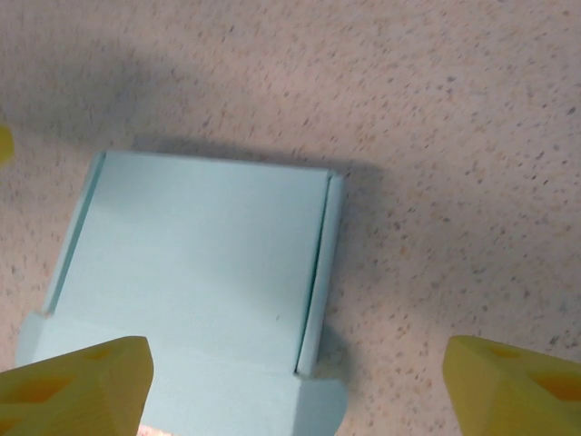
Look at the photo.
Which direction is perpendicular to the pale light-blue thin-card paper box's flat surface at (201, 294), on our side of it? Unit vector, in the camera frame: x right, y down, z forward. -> [-0.20, -0.27, -0.94]
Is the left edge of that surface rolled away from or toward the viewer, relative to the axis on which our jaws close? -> Away
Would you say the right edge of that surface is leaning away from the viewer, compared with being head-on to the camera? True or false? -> False
